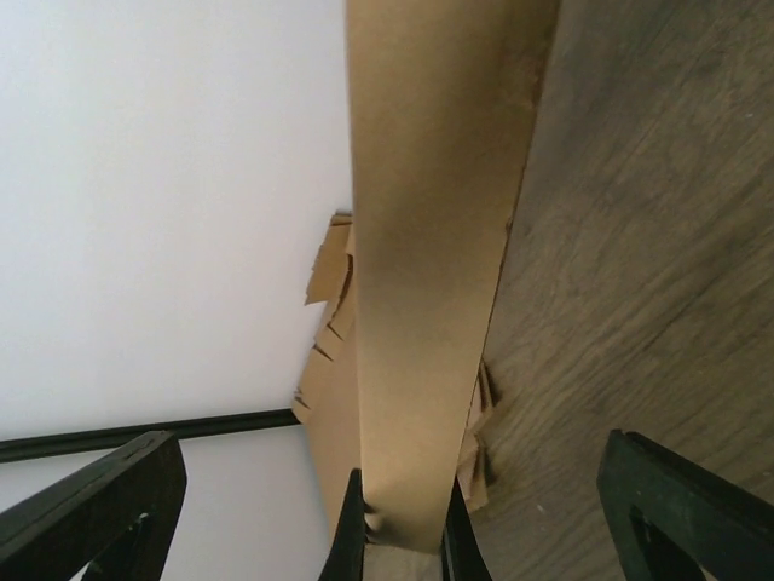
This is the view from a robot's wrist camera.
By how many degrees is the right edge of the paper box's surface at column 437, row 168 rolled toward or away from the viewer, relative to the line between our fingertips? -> toward by 9°
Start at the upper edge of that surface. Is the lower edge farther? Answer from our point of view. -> yes
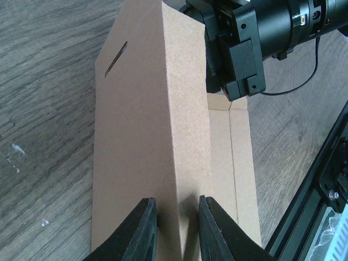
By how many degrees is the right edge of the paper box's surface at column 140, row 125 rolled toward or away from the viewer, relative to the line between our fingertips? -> toward by 55°
